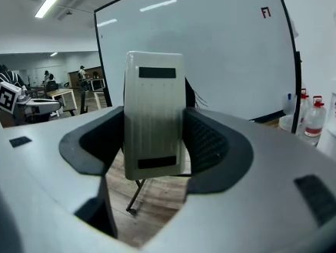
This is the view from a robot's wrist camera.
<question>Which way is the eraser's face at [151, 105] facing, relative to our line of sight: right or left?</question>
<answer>Right.</answer>
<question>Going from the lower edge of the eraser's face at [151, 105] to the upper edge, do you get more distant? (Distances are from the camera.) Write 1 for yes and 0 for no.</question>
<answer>0</answer>
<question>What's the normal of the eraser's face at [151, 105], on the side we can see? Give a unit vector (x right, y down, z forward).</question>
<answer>x=0.30, y=0.40, z=-0.87</answer>
